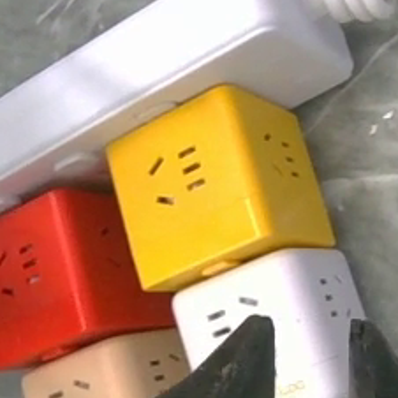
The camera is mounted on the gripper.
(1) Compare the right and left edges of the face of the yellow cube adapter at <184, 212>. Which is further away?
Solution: the left edge
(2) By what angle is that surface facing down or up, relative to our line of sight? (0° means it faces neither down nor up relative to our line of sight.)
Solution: up by 5°
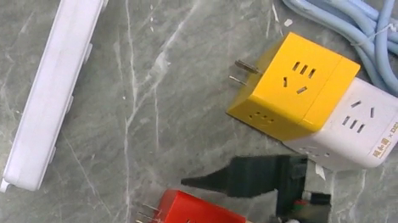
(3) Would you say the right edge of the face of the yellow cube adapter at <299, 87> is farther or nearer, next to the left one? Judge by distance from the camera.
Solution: farther
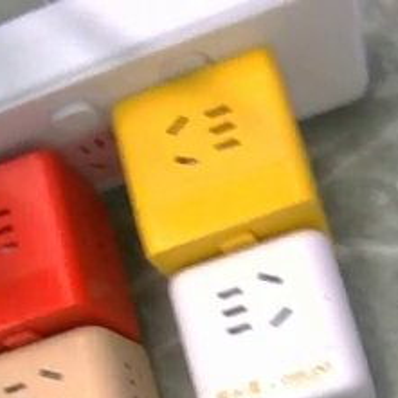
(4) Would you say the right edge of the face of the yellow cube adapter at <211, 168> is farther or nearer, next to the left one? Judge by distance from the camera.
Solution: nearer
